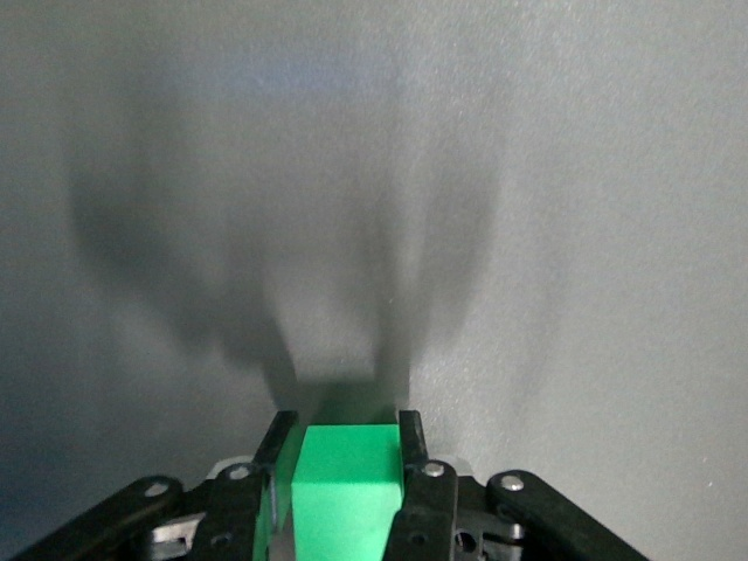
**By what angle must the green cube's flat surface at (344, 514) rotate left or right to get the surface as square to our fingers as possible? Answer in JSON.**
{"turn": "right", "degrees": 2}

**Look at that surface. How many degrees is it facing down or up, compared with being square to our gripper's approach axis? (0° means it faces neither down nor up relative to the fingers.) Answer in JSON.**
{"direction": "down", "degrees": 3}

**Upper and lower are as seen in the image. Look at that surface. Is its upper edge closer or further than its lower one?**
closer

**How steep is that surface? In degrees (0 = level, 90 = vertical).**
8°

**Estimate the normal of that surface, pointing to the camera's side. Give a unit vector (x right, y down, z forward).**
x=-0.04, y=0.14, z=-0.99

